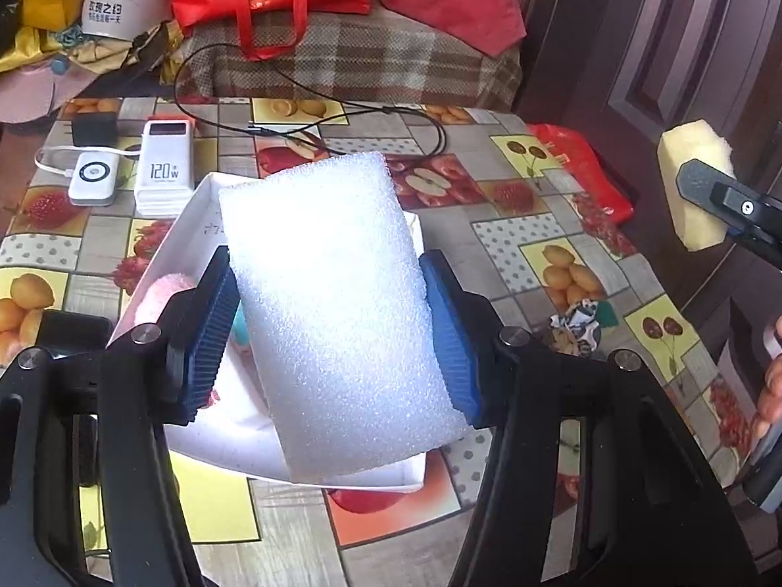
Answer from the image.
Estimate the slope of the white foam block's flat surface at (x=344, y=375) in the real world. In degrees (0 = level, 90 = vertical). 39°
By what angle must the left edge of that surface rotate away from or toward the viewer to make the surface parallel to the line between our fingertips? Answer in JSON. {"turn": "none", "degrees": 0}
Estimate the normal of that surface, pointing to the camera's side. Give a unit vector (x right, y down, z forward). (0.17, 0.05, -0.98)
